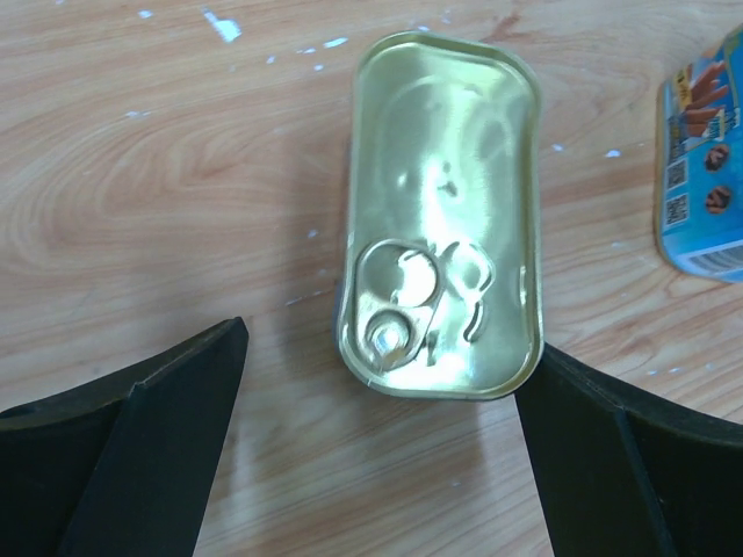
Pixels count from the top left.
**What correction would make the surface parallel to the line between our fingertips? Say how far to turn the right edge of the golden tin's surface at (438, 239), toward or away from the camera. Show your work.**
Normal (right, down, forward): x=0.08, y=-0.16, z=-0.98
Line between the fingertips: x=1.00, y=0.02, z=-0.02
Result: turn it 6 degrees toward the camera

